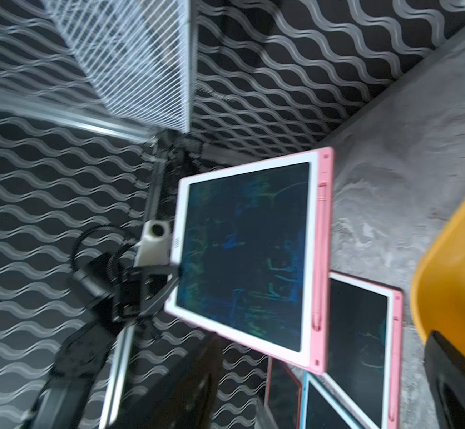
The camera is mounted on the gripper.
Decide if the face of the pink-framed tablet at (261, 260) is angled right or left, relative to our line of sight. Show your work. Normal (right, down, forward): x=-0.82, y=-0.15, z=-0.55
Result: Left
